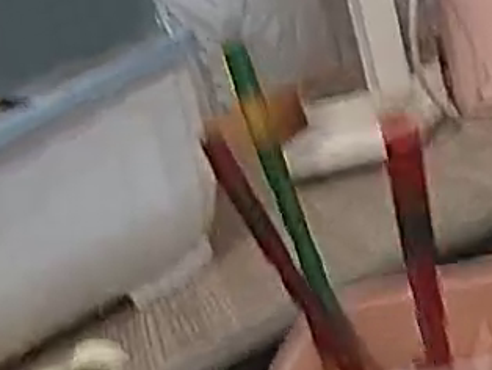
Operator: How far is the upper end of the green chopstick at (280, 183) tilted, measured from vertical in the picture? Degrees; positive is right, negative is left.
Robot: -20
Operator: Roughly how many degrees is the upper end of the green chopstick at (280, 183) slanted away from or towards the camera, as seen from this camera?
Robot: 4° away
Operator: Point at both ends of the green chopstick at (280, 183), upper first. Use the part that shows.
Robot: (231, 40) and (335, 323)
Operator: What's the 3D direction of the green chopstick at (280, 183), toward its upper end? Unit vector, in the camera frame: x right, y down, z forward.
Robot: x=-0.39, y=-0.92, z=0.08
